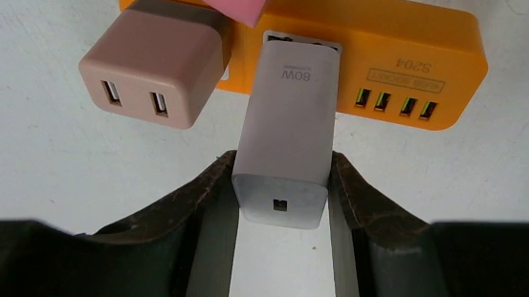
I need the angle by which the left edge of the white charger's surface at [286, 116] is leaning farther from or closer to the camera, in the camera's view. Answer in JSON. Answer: {"direction": "none", "degrees": 0}
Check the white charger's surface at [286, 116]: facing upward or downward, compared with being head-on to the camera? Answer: up
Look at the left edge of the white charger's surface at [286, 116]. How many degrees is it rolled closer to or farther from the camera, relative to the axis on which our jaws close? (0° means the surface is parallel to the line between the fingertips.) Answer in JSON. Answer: {"direction": "closer", "degrees": 2}
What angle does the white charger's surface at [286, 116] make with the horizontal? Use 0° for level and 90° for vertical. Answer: 81 deg
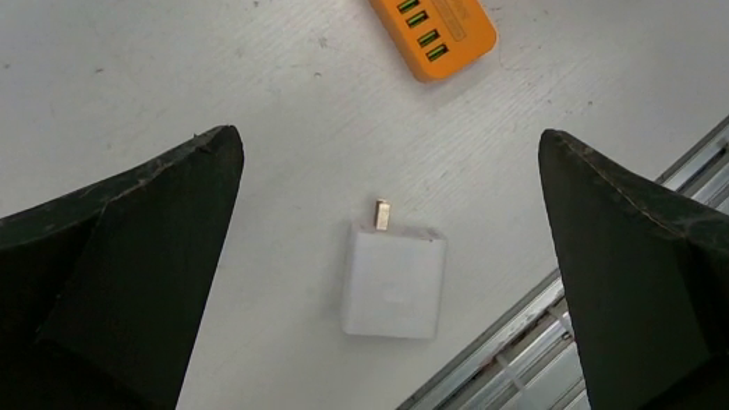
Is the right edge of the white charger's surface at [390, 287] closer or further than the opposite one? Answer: further
